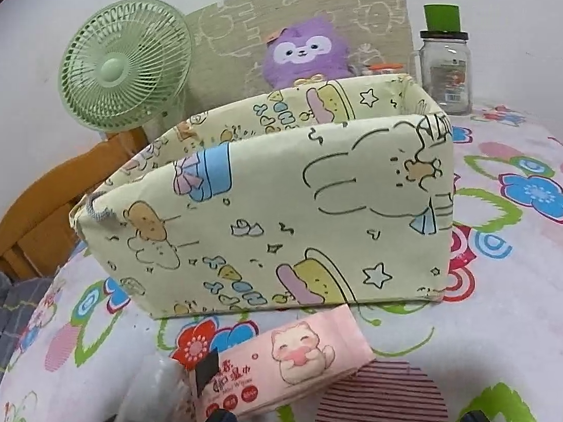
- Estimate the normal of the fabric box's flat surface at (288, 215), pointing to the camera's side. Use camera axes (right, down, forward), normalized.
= [-0.17, 0.54, -0.82]
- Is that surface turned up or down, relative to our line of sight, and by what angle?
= Down by 34 degrees
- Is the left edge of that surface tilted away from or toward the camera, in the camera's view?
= Away
